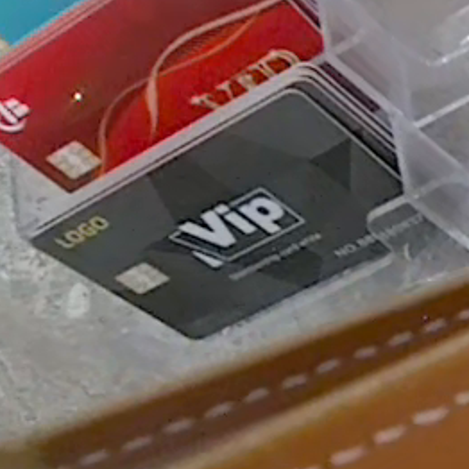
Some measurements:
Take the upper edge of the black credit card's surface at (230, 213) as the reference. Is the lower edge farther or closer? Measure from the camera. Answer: Farther
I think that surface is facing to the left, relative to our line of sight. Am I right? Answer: Yep
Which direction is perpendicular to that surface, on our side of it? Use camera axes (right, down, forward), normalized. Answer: x=-0.12, y=0.79, z=-0.61
